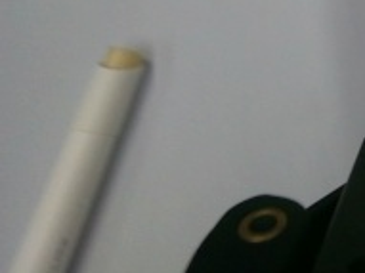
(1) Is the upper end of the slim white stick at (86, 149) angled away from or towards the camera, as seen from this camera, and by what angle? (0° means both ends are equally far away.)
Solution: 5° towards
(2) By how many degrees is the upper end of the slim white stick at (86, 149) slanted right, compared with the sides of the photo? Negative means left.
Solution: 23
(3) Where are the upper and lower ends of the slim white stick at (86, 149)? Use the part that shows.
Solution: (127, 49) and (34, 272)
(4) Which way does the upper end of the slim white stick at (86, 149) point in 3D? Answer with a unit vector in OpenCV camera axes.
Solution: [0.26, -0.97, -0.02]
